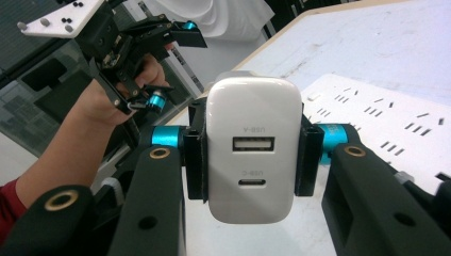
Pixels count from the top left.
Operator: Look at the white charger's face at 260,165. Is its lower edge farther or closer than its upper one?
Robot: farther
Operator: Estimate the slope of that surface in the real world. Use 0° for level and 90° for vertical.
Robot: 71 deg
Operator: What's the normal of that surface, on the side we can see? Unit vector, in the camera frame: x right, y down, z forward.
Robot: (-0.03, 0.24, -0.97)
